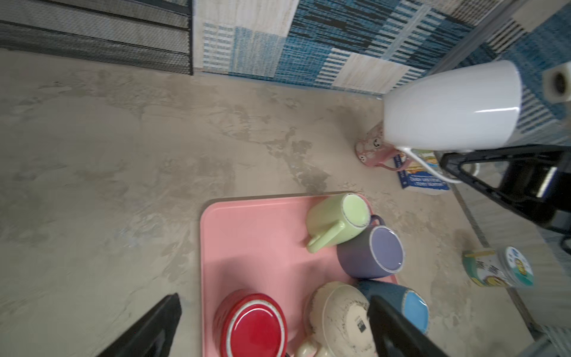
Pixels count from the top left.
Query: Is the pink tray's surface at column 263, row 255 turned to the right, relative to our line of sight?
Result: yes
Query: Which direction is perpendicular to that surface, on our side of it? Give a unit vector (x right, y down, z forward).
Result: (0.37, -0.42, -0.83)
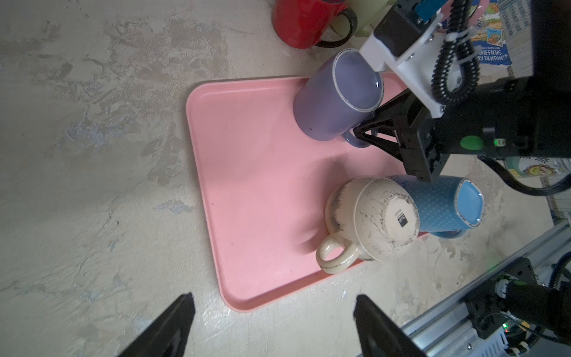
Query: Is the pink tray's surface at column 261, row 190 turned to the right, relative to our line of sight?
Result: yes
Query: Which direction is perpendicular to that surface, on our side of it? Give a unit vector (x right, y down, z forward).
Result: (0.34, -0.10, -0.93)
